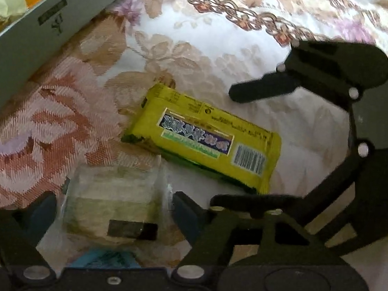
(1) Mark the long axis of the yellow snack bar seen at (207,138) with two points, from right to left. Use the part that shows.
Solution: (278,168) and (134,109)
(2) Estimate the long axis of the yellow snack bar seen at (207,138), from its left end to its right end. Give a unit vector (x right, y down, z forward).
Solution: x=0.93, y=0.38, z=-0.04
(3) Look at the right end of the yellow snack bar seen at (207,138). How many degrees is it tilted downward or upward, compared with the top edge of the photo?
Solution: downward by 22 degrees
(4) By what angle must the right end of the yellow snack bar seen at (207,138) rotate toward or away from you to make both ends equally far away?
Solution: 0 degrees
